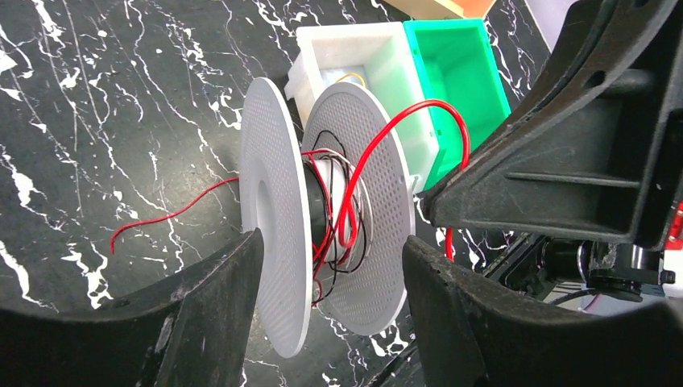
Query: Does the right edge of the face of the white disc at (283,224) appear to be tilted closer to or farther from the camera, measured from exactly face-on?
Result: Closer.
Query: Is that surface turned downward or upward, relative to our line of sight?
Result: Down.
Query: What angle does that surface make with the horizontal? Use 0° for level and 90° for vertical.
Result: 86°.
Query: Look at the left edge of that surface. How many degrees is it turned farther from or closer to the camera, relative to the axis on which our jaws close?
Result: 63° farther.
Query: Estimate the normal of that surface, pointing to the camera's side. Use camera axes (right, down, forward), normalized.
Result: (-0.88, 0.07, -0.47)
